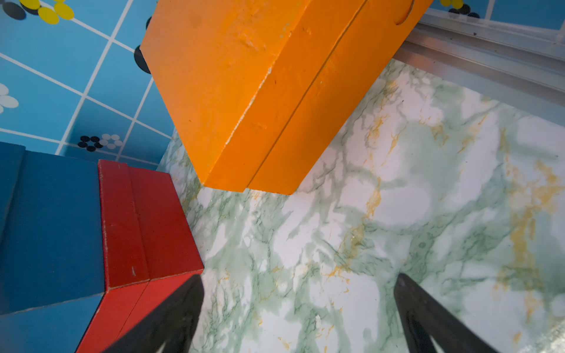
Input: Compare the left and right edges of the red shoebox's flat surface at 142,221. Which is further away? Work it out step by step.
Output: Normal (right, down, forward): (0.58, -0.77, -0.28)
Result: The right edge.
